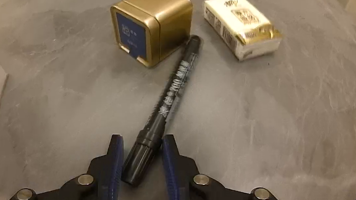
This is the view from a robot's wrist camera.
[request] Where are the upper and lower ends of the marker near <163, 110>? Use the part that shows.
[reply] <198, 36> and <126, 183>
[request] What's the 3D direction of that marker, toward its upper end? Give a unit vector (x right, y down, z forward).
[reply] (0.35, -0.78, 0.53)
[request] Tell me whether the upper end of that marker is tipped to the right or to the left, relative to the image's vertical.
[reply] Right.
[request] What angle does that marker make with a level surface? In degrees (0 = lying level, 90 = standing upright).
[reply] 1°.
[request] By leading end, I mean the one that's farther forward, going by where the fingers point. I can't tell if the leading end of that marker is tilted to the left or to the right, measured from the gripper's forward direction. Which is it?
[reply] Right.
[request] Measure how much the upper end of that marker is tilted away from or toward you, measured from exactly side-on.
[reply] 33° away.
